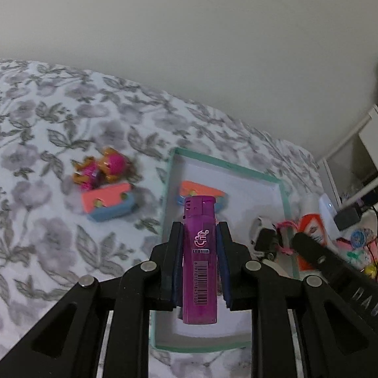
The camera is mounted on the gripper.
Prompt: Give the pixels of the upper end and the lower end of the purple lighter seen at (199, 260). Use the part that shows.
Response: (200, 194) and (198, 324)

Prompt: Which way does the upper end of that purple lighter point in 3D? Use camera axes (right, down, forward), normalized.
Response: x=0.04, y=-0.93, z=0.38

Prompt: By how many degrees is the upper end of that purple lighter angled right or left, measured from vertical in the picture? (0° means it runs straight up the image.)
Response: right by 1°

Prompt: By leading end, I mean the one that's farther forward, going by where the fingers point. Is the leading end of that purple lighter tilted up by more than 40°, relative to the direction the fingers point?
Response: yes

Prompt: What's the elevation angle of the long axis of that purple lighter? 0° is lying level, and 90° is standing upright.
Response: 10°

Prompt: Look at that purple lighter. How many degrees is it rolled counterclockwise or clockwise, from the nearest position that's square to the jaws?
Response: clockwise by 2°

